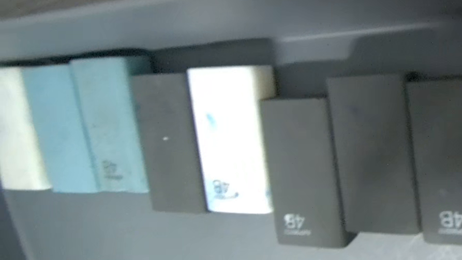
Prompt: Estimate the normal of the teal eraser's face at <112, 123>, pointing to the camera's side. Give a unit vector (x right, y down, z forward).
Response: (-0.70, 0.23, -0.68)

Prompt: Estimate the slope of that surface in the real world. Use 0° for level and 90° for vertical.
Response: 3 deg.

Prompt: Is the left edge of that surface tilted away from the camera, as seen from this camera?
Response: Yes.

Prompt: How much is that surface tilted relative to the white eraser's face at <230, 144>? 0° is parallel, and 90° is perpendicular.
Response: 1 deg.

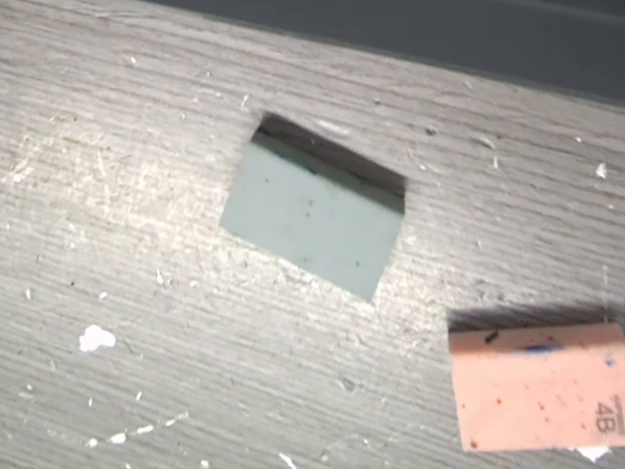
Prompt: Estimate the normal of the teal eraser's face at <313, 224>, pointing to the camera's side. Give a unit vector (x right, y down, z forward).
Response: (-0.20, 0.43, -0.88)

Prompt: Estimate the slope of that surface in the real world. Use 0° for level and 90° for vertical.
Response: 3 deg.

